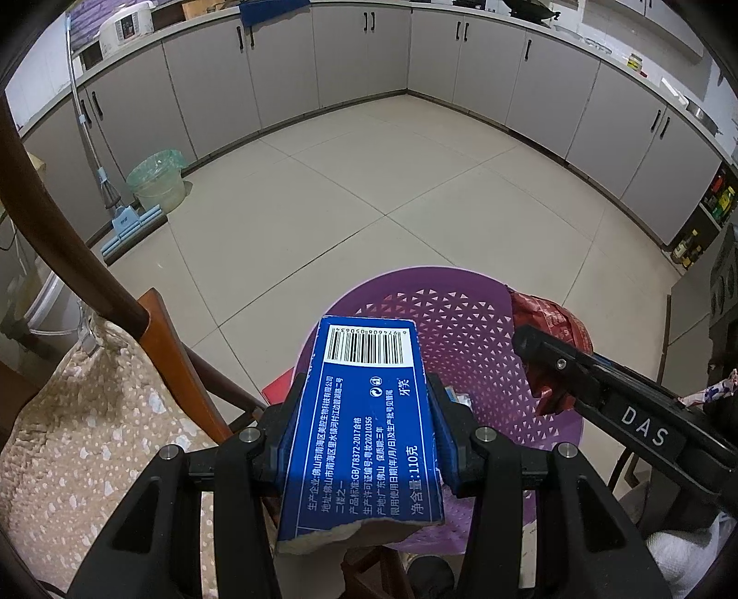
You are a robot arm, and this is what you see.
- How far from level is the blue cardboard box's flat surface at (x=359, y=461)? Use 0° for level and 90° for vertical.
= 28°
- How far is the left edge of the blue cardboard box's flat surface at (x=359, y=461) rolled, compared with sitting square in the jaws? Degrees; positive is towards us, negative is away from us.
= 3
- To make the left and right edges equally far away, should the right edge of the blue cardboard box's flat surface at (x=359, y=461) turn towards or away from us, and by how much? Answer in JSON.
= {"turn": "towards", "degrees": 3}
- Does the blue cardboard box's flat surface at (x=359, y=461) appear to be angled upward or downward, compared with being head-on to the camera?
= up
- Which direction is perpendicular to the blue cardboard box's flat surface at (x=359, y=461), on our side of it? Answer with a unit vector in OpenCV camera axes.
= (0.07, -0.87, -0.49)
